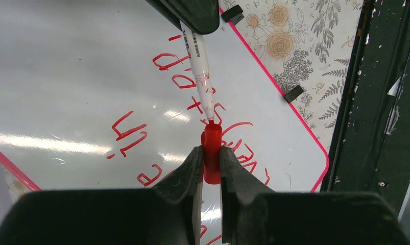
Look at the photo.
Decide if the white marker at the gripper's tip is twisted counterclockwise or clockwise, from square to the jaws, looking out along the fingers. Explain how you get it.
Ends: upper 189,19; lower 211,120
Axis, lower to upper (right, down, forward): [-0.21, -0.87, -0.45]
Fingers: [0.04, -0.76, 0.65]
Result: counterclockwise
